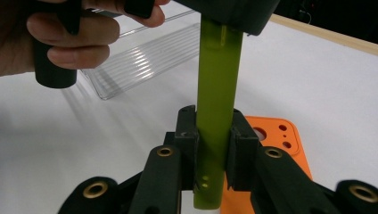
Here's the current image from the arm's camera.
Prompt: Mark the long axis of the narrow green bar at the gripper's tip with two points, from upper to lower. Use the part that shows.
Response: (224,16) and (205,209)

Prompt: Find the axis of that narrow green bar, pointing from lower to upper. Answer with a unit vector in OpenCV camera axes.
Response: [0.05, -0.95, -0.30]

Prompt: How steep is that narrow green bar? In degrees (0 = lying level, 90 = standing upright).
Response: 61°

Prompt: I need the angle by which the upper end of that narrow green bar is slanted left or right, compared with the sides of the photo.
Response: 6° right

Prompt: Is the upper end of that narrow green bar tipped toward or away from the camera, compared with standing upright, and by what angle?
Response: 29° away

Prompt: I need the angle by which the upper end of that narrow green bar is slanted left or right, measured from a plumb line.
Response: 1° right

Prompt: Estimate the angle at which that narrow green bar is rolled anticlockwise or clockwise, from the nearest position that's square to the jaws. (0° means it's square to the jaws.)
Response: 3° clockwise

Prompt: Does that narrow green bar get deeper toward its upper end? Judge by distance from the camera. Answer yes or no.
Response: No

